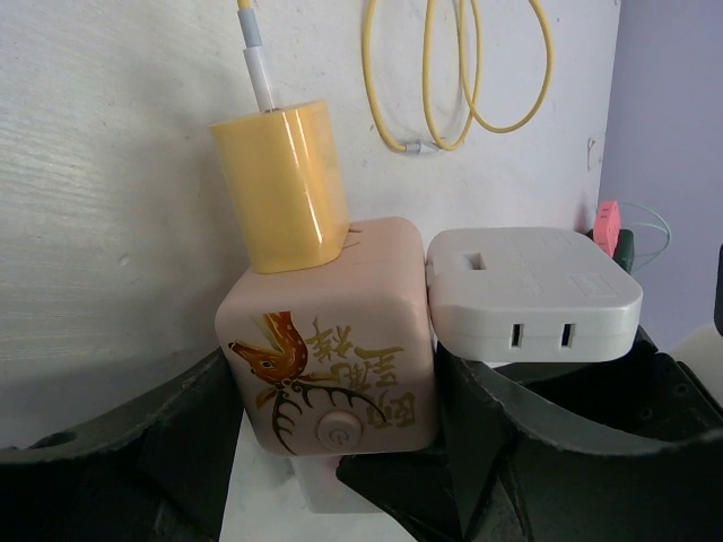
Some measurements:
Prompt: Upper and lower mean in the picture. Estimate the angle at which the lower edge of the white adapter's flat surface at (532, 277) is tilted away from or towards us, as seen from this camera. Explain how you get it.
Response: Normal (right, down, forward): (-0.09, -0.89, -0.44)
Result: Towards by 63°

